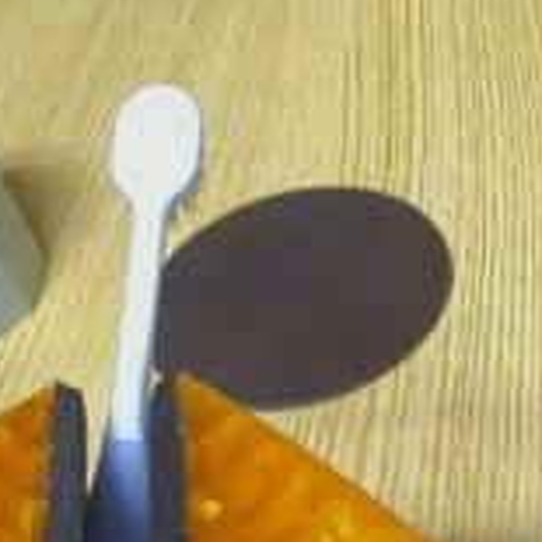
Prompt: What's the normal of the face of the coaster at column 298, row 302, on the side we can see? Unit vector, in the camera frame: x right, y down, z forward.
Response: x=-0.26, y=-0.65, z=-0.71

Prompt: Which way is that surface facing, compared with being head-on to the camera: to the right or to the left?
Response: to the left

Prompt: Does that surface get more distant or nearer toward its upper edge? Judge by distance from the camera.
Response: more distant

